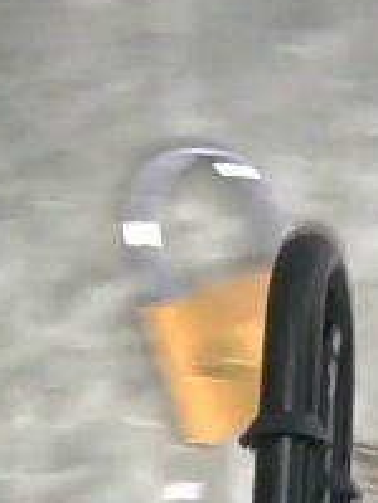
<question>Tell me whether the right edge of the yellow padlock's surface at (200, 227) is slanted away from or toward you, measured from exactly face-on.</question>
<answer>away from me</answer>
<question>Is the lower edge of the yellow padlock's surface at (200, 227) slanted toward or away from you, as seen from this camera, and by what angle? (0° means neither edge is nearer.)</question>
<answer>toward me by 14°</answer>
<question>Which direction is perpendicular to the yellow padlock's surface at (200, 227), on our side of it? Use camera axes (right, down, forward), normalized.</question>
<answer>x=0.42, y=-0.19, z=-0.89</answer>
